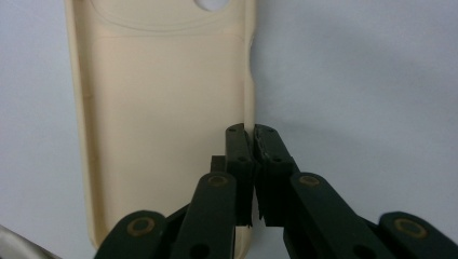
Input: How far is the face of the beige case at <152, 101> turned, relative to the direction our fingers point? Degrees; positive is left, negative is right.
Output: 4
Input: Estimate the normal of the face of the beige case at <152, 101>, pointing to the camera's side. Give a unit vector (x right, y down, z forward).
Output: [-0.07, 0.20, -0.98]
